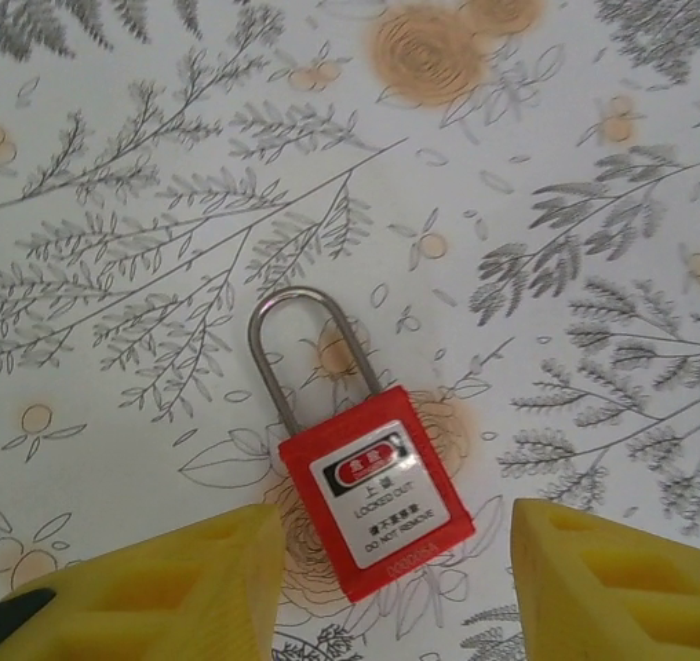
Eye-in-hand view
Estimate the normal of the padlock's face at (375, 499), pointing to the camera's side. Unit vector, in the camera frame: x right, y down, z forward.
(0.06, -0.24, -0.97)
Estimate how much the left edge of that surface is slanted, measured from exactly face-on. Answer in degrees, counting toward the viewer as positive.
6
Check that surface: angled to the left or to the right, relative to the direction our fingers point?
right
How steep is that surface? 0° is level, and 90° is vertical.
0°
